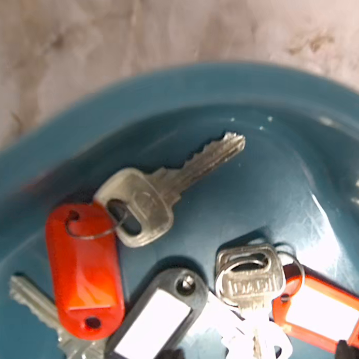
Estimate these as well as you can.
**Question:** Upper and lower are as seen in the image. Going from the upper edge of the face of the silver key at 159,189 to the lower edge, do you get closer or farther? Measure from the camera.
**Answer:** farther

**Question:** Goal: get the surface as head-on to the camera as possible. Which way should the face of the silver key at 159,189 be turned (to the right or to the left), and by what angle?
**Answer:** turn it 10 degrees to the right

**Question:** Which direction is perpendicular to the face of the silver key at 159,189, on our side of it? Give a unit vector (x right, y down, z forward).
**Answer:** (-0.11, 0.28, -0.95)

